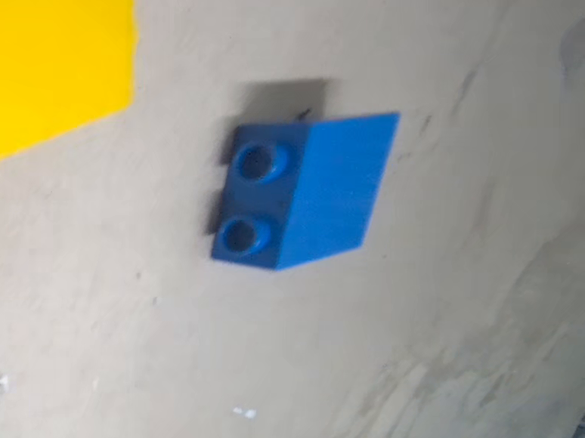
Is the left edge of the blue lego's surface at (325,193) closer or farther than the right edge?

Closer

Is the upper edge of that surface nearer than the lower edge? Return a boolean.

True

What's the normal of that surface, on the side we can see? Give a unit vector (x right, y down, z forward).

(0.89, 0.20, -0.42)

